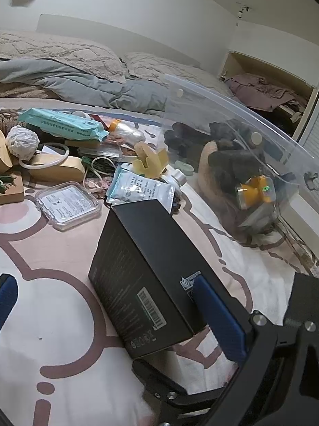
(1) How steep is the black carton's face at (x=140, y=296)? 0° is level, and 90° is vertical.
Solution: 89°
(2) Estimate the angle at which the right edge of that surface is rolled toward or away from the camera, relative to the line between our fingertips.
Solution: 60° toward the camera
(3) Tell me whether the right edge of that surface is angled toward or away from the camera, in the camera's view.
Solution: Toward the camera
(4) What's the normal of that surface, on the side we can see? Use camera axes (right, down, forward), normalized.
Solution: (-0.71, 0.13, -0.70)
